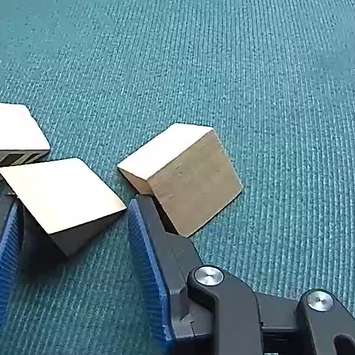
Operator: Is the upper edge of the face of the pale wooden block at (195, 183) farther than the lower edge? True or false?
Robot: false
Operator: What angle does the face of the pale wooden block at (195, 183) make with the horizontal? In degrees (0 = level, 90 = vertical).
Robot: 45°
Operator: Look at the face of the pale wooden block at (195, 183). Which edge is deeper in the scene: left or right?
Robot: right
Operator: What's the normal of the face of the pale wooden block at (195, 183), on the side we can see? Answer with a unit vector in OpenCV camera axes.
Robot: [0.48, 0.16, -0.86]
